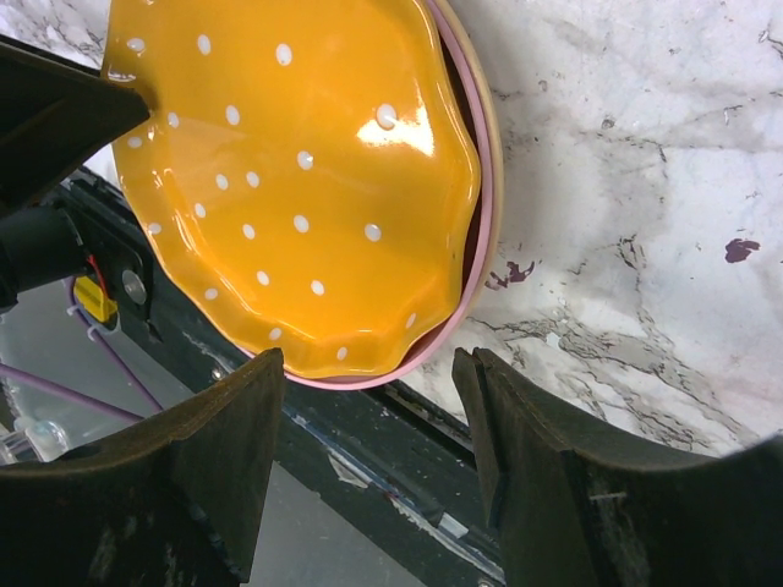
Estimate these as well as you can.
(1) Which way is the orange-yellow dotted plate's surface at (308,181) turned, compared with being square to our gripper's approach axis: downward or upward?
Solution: upward
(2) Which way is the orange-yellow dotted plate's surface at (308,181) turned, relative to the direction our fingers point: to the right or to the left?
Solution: to the left
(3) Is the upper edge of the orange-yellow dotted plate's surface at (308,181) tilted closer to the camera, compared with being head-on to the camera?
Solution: yes
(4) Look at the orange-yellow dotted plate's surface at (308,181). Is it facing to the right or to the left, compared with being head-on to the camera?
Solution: to the left
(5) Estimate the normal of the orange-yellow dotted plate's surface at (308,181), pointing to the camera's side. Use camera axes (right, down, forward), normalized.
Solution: x=-0.50, y=0.42, z=-0.75
